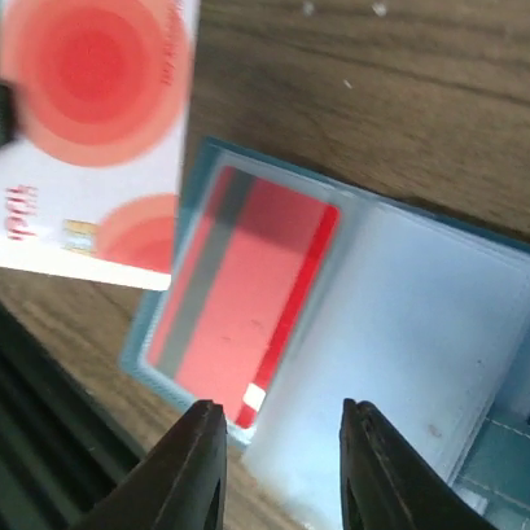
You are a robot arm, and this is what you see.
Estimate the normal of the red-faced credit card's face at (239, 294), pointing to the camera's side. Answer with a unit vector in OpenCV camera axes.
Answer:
x=-0.50, y=-0.11, z=-0.86
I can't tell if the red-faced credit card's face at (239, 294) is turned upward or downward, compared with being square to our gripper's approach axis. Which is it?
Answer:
Up.
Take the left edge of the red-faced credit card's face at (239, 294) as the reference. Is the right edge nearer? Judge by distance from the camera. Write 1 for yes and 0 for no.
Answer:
1
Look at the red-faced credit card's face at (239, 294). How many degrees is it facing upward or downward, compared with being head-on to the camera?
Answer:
Up by 4 degrees.
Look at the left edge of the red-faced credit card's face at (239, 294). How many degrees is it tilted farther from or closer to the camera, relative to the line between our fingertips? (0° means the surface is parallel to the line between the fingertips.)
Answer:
Farther by 28 degrees.
